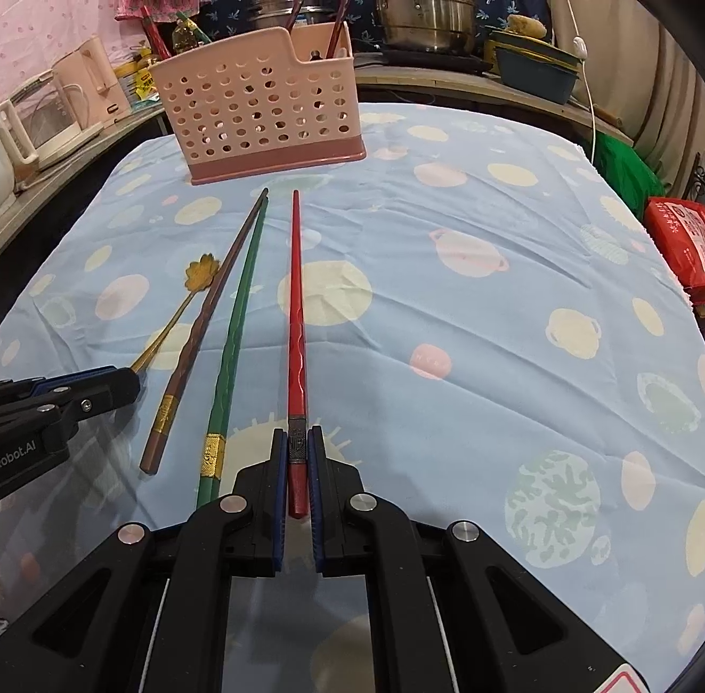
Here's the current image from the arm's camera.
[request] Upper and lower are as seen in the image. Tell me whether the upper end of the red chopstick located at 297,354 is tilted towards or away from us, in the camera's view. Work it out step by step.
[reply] Ends: upper 295,190; lower 299,518
Axis, lower to upper (right, down, forward): [-0.11, -0.78, 0.62]
Result: Away
